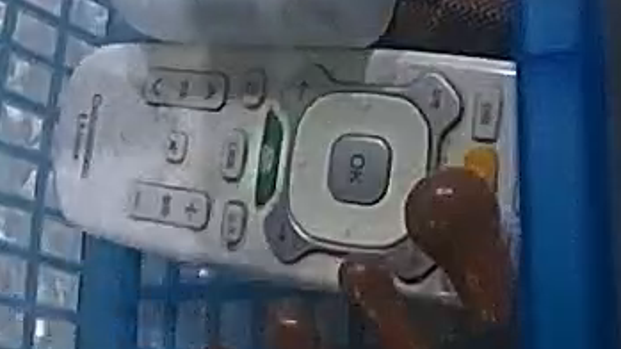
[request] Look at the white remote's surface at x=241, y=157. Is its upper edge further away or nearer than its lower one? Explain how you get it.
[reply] Normal (right, down, forward): [-0.45, -0.16, -0.88]
Result: Further away.
